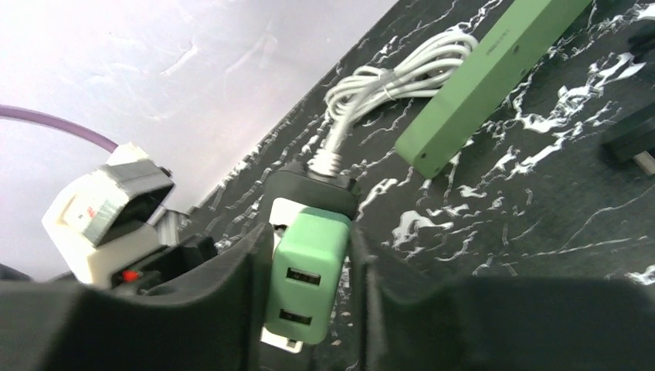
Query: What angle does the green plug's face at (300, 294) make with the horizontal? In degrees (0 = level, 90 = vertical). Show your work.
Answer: Normal (right, down, forward): (-0.11, 0.11, -0.99)
Up: (-0.60, -0.32, -0.73)
Result: 41°
